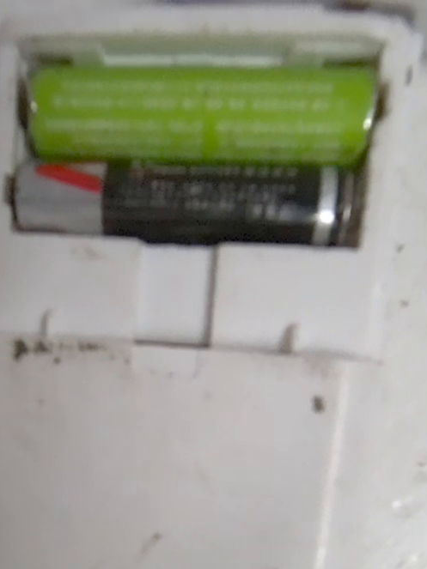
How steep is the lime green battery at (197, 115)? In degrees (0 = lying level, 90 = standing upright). 4 degrees
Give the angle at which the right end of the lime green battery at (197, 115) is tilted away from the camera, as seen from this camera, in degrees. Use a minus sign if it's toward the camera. -5
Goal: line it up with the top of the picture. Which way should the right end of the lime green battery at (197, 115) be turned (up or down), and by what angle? turn it up by 1 degree
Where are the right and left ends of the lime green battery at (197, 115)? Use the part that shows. (373, 120) and (27, 111)
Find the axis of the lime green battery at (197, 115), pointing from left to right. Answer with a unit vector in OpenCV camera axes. [1.00, 0.08, -0.04]
